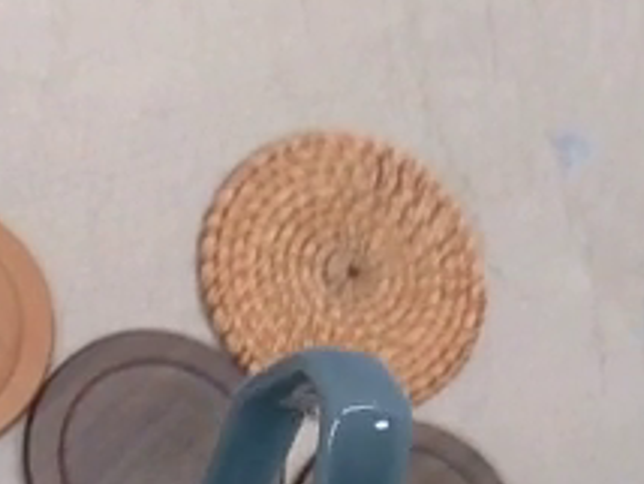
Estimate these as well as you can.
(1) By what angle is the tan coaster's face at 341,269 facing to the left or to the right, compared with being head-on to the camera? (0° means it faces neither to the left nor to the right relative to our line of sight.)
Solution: to the right by 23°
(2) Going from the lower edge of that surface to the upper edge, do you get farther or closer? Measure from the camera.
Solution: farther
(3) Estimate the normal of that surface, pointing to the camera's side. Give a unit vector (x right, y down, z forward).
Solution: x=0.35, y=-0.39, z=-0.85
